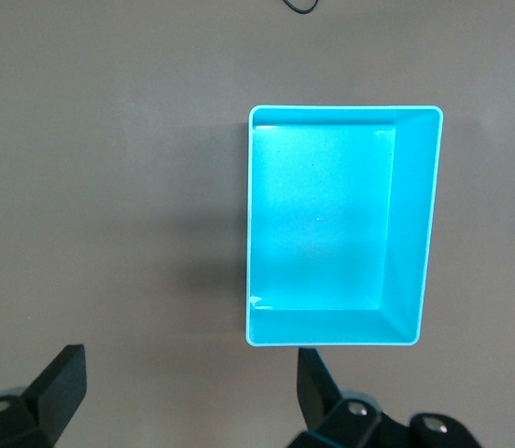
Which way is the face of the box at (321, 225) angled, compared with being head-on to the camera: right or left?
Right
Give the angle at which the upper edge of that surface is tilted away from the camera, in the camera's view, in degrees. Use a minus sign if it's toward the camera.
-10
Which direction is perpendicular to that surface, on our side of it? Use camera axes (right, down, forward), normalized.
[0.10, 0.16, -0.98]
